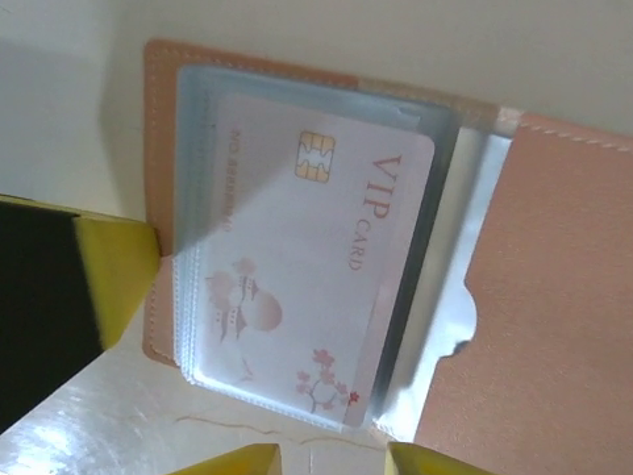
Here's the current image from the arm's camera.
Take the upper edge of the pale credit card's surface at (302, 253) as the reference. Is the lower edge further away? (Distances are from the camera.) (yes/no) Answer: yes
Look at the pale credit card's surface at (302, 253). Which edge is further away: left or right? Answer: the left edge
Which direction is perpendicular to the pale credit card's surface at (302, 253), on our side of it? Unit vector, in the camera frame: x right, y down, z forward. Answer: [-0.28, 0.28, -0.92]
